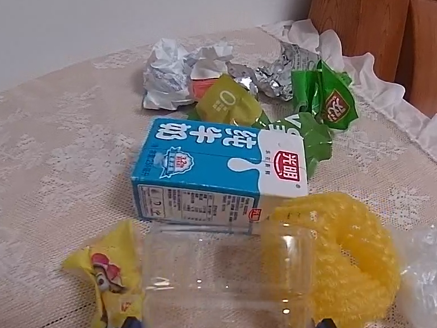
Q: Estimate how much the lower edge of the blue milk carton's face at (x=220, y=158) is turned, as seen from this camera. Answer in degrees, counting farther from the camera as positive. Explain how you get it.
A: Normal (right, down, forward): x=0.06, y=-0.72, z=-0.69
Result: -47
